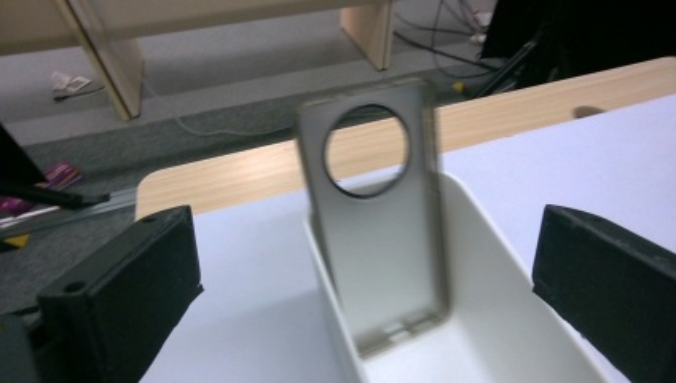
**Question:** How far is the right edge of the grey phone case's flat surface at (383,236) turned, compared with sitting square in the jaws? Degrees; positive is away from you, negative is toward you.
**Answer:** 21

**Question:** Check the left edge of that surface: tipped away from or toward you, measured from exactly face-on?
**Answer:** toward

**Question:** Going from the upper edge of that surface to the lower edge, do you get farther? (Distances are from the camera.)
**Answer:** yep

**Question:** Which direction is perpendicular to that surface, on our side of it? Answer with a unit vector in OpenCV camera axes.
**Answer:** [0.35, 0.27, -0.89]

